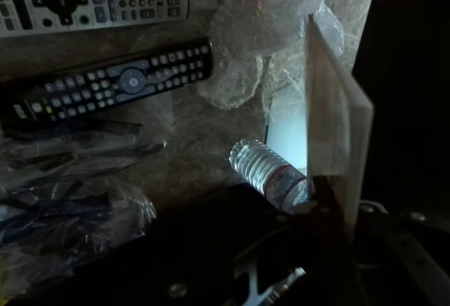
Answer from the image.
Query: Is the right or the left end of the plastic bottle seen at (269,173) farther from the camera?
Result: Left
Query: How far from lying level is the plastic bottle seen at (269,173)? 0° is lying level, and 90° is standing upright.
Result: 85 deg
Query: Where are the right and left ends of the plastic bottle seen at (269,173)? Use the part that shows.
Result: (303,203) and (235,144)
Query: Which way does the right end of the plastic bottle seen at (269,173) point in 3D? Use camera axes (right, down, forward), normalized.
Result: [0.50, 0.46, -0.73]
